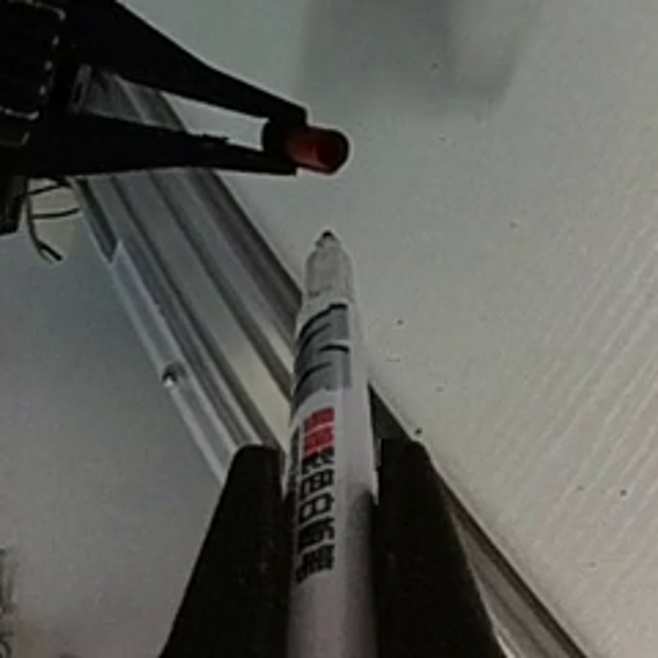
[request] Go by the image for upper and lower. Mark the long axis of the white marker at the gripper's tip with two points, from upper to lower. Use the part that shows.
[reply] (329, 234) and (332, 657)
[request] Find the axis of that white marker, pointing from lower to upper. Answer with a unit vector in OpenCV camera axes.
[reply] x=0.00, y=-0.40, z=0.92
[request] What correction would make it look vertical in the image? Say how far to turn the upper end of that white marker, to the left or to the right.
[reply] 0 deg
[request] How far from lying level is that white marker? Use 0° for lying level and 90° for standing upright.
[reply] 37 deg
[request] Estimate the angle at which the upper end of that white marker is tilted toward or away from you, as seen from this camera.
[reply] 64 deg away
